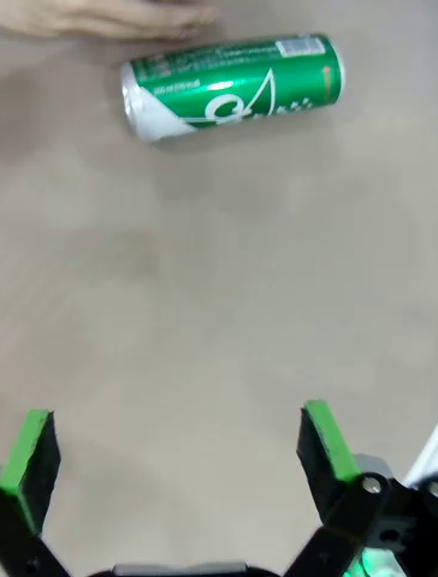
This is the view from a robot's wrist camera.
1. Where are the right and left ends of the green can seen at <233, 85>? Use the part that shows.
<343, 68> and <125, 109>
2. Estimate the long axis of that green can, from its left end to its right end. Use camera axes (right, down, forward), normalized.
[0.96, -0.26, 0.11]
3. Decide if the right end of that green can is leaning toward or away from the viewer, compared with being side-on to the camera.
away from the viewer
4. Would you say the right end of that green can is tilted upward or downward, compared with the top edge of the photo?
upward
